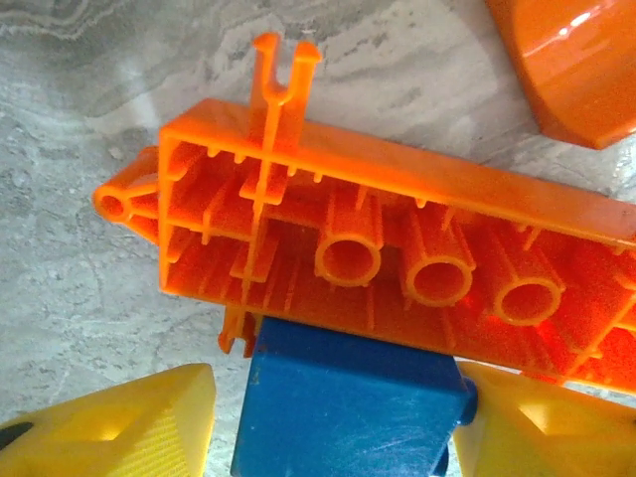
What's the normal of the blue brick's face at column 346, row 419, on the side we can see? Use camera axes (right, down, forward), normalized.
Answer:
(-0.05, 0.36, -0.93)
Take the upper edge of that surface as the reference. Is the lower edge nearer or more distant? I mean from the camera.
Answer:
more distant
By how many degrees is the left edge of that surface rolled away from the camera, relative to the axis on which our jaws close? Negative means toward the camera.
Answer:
1
